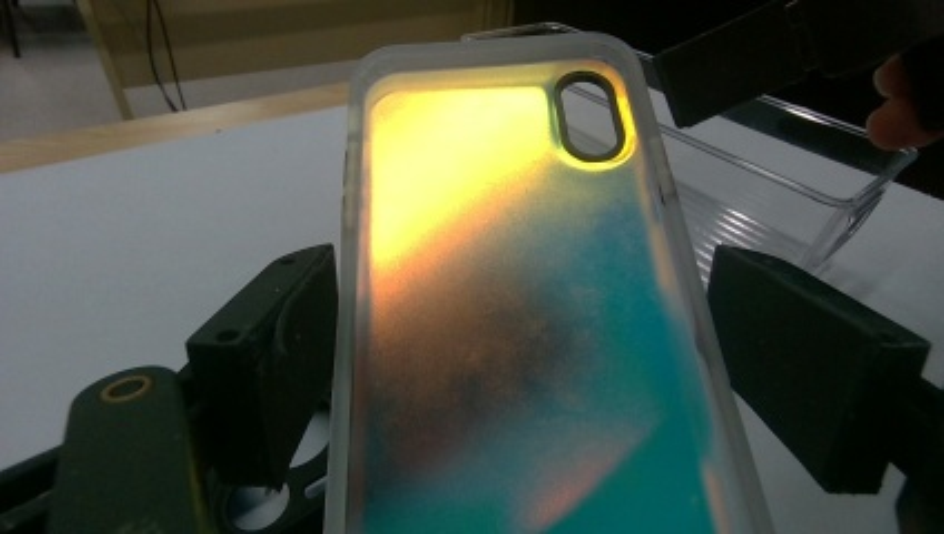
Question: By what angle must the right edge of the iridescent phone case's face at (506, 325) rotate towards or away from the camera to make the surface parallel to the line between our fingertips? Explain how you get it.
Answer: Normal (right, down, forward): x=-0.06, y=-0.39, z=-0.92
Line between the fingertips: x=1.00, y=0.00, z=0.00
Result: Turn it away from the camera by 3 deg.

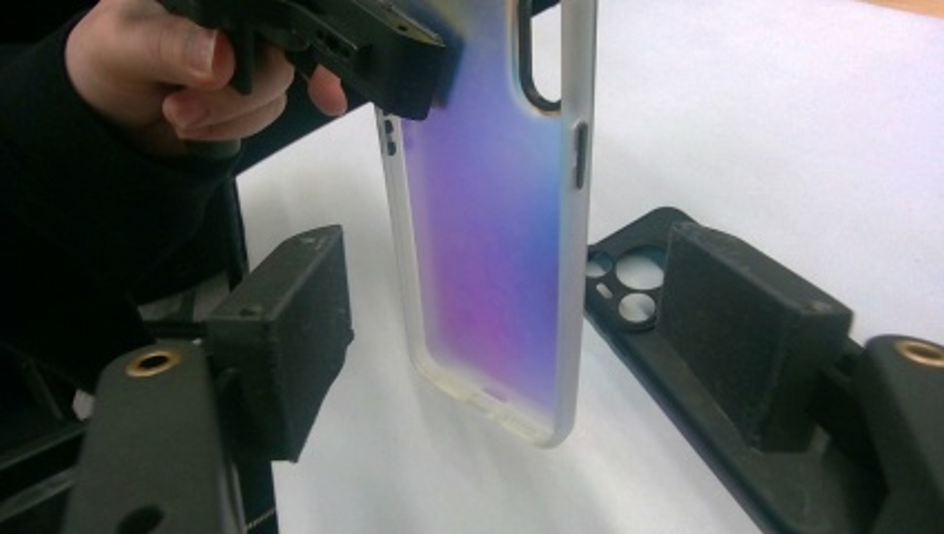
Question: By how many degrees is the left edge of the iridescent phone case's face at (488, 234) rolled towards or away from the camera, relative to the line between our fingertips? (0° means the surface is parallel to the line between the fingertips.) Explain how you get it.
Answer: Normal (right, down, forward): x=-0.63, y=0.44, z=-0.64
Line between the fingertips: x=1.00, y=0.01, z=0.01
Result: Away from the camera by 39 deg.

